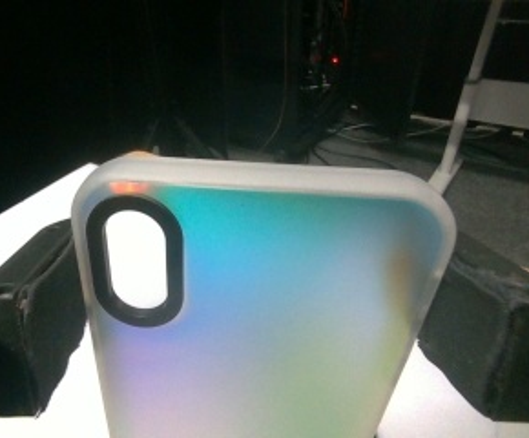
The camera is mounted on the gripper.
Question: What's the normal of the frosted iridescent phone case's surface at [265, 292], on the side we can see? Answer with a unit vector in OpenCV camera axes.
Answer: x=0.09, y=0.44, z=-0.89

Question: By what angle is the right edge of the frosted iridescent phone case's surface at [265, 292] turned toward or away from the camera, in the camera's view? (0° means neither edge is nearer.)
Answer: 6° away from the camera

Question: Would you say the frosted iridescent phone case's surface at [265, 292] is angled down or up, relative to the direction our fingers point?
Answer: Down

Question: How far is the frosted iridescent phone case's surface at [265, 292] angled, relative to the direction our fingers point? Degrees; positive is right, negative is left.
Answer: -3

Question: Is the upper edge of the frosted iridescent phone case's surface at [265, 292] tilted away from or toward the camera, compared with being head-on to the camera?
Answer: Toward the camera

